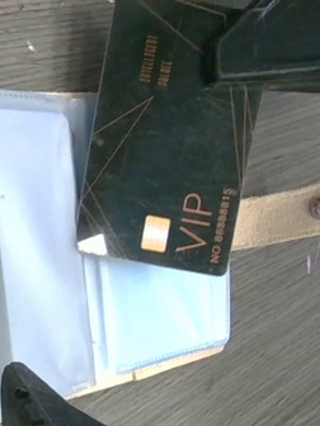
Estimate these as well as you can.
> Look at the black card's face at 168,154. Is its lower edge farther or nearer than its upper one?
nearer
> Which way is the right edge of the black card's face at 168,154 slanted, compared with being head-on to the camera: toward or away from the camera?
away from the camera
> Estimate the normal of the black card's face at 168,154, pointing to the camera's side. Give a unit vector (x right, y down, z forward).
(0.32, -0.12, -0.94)
